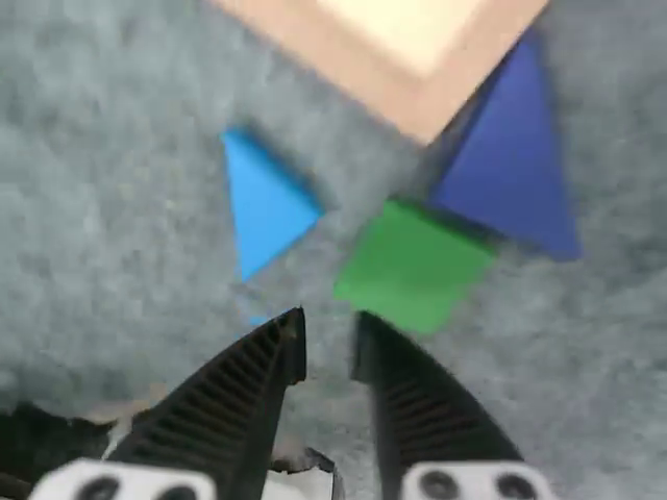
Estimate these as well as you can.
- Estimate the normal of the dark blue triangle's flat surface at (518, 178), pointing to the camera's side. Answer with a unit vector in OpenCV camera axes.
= x=0.01, y=0.53, z=-0.85
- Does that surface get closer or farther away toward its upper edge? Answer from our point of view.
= Closer
